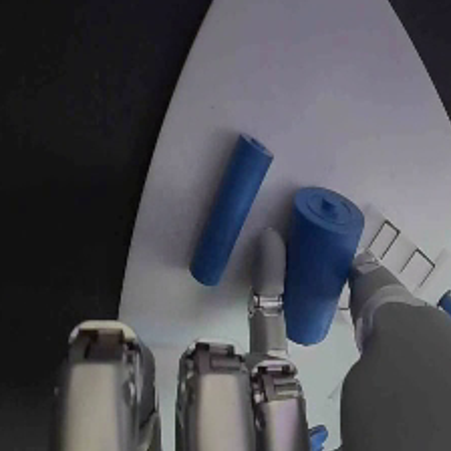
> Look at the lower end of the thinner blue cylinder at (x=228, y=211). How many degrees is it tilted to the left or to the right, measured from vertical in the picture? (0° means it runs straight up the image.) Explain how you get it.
Ends: lower (x=202, y=283); upper (x=257, y=140)
Result: Left by 21°
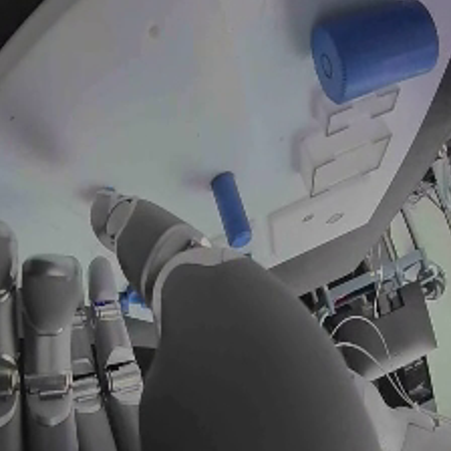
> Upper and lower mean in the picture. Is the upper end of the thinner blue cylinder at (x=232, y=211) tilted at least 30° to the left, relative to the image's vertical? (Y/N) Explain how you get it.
Ends: upper (x=219, y=176); lower (x=245, y=246)
Result: N
